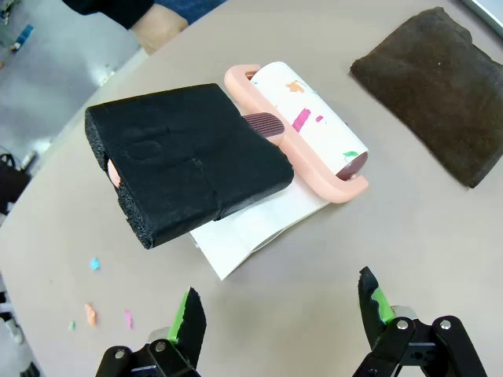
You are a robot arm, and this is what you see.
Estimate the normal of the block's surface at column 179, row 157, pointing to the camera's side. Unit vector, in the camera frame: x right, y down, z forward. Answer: [0.39, -0.50, -0.77]
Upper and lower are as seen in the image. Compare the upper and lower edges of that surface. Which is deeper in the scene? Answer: Upper
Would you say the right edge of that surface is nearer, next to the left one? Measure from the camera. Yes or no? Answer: No
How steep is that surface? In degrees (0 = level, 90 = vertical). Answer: 40°
